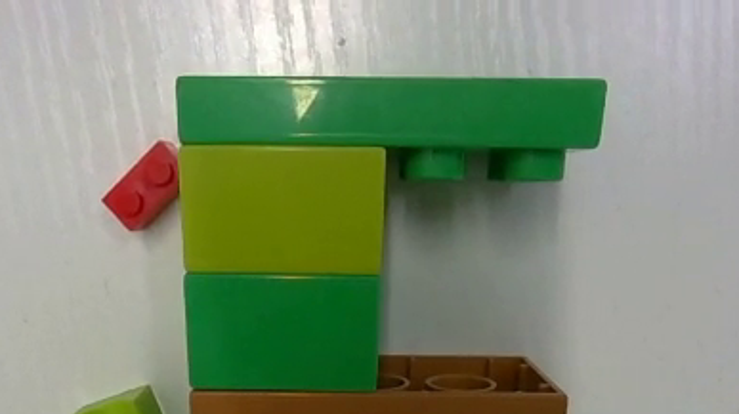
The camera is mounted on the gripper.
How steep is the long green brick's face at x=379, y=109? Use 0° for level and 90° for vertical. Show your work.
Normal (right, down, forward): (0.02, 0.00, -1.00)
Up: (0.03, 0.02, -1.00)
Result: 1°
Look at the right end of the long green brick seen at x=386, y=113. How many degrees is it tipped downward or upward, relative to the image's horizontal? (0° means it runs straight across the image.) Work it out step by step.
Ends: right x=602, y=115; left x=178, y=112
Result: 0°
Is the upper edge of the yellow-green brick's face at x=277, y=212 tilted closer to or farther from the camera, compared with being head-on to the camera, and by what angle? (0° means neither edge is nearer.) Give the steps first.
Normal (right, down, forward): (0.00, 0.02, -1.00)
Result: closer by 2°
